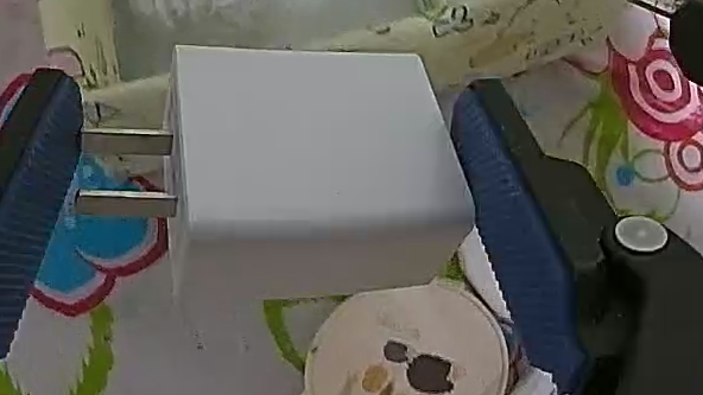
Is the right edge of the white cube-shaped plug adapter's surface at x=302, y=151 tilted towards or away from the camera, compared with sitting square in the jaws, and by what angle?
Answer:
away from the camera by 7°
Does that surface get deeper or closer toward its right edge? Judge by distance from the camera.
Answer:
deeper
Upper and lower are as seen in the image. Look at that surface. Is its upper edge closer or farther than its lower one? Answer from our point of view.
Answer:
farther
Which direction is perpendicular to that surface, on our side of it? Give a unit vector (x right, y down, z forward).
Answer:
x=0.23, y=-0.43, z=-0.87
